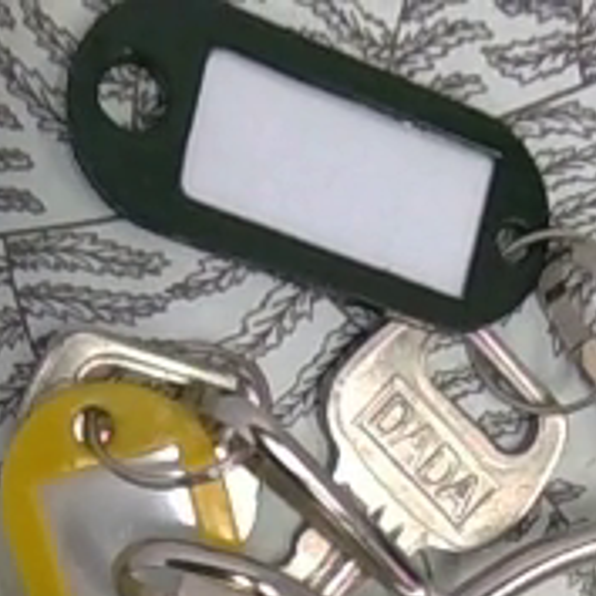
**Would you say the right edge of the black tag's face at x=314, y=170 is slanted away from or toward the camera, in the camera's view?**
Away

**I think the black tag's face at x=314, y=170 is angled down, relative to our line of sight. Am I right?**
No

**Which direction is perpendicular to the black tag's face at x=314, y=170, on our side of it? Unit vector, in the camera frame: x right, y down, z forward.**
(0.21, -0.13, -0.97)

